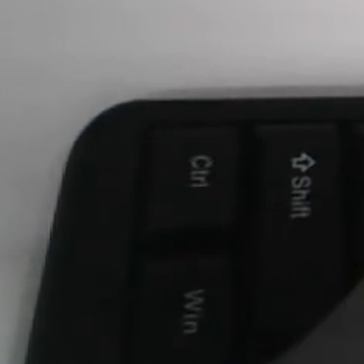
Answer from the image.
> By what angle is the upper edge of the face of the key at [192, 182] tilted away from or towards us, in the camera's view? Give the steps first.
Normal (right, down, forward): [-0.26, -0.30, -0.92]
Result: away by 18 degrees
